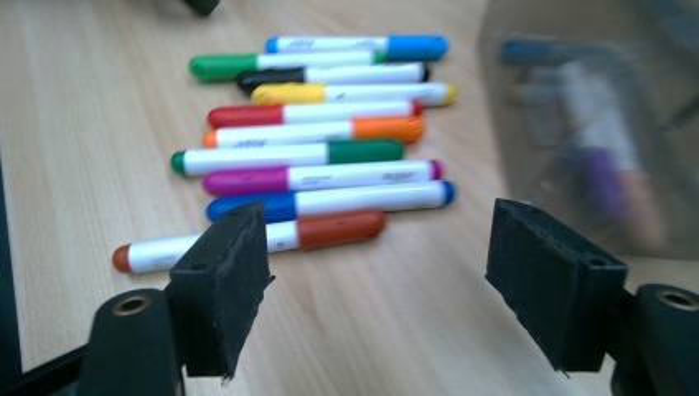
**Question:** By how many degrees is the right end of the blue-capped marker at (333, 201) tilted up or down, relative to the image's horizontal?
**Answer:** 2 deg up

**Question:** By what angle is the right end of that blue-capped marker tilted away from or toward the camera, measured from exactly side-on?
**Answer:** 5 deg away from the camera

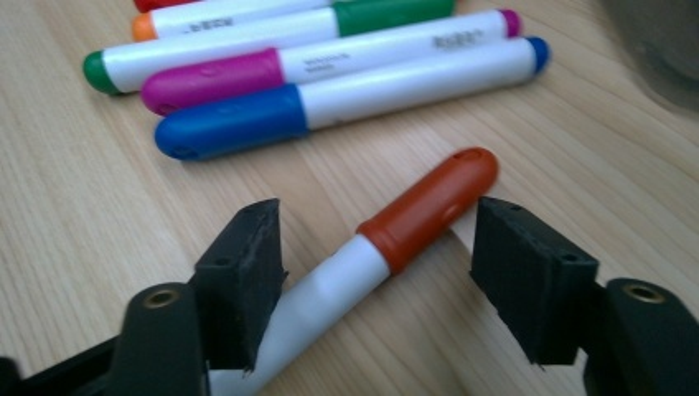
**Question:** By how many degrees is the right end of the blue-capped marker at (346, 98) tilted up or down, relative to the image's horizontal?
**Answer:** 12 deg up

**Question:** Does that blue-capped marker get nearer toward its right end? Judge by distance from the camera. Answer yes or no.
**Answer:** no

